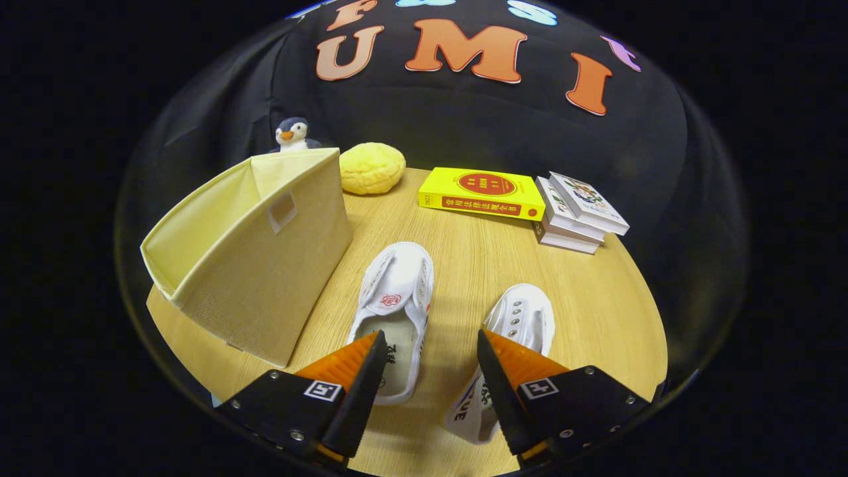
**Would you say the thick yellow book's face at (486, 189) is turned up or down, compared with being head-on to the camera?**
Up.

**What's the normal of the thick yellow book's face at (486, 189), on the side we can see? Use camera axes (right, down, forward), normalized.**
[-0.06, -0.74, -0.67]

